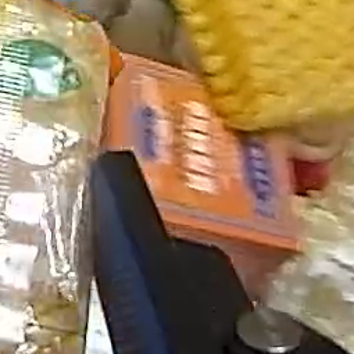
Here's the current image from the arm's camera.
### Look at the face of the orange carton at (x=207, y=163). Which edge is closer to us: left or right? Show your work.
Normal (right, down, forward): (0.48, -0.50, -0.72)
Result: The left edge

